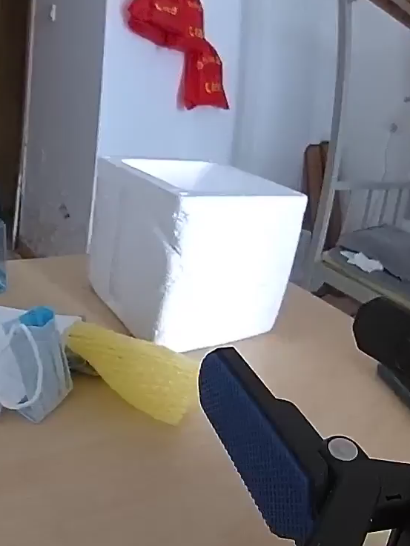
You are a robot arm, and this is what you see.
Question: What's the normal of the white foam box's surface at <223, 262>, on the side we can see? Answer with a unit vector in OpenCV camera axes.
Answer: (0.57, 0.42, -0.70)

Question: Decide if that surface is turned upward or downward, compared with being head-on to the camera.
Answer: Down.

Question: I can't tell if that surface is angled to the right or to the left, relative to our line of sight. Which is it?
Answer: Right.

